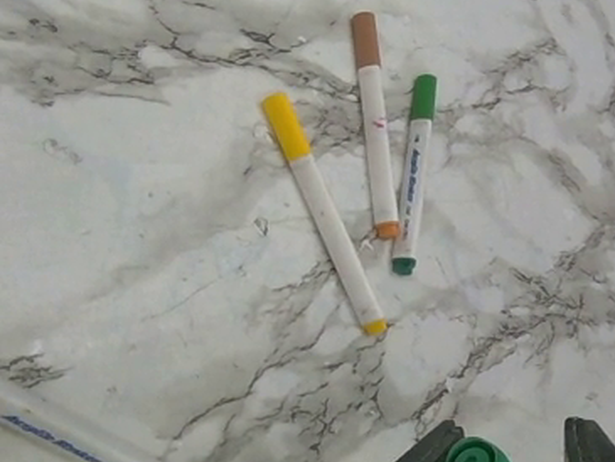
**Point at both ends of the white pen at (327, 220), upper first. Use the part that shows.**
(272, 94) and (377, 334)

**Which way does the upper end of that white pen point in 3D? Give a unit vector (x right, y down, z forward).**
[-0.38, -0.92, 0.05]

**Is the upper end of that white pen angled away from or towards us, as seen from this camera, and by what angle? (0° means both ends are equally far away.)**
3 degrees away from us.

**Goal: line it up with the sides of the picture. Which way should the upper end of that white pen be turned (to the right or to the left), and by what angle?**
Turn it 24 degrees to the right.

